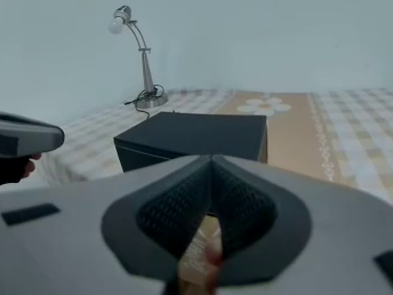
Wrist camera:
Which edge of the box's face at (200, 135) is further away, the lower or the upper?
Upper.
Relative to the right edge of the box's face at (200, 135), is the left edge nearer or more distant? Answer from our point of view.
More distant.
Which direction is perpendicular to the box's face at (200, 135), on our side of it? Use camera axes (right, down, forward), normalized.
(-0.13, -0.84, -0.52)
